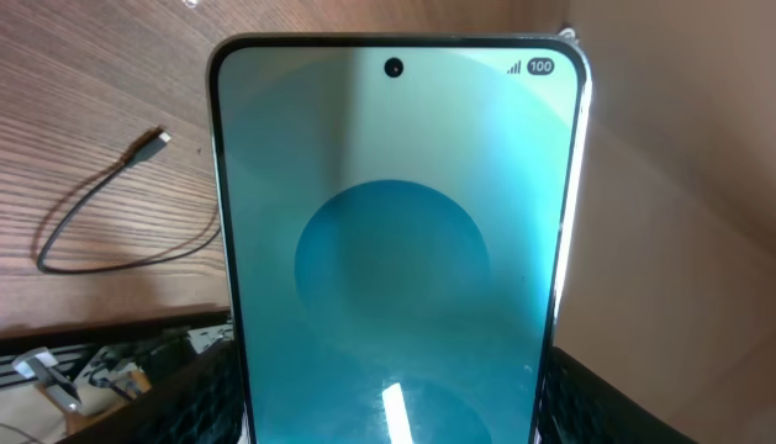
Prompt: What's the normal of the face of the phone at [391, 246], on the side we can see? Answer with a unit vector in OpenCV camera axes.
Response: [-0.05, 0.30, -0.95]

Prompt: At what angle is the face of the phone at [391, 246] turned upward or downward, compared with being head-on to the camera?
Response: 21 deg downward.

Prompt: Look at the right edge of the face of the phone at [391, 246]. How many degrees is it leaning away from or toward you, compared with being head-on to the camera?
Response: 2 deg toward me.

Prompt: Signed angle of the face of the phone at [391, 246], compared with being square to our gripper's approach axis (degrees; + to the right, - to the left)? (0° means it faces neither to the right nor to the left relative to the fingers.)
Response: -2

